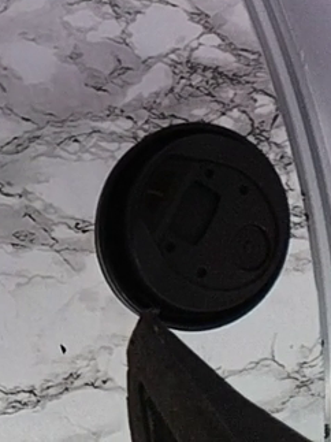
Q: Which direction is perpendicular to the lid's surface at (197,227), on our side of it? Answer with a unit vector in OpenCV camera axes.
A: x=0.33, y=-0.10, z=-0.94
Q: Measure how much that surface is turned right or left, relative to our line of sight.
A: Right by 23°
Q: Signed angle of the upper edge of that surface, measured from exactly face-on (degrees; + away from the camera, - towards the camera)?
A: 6
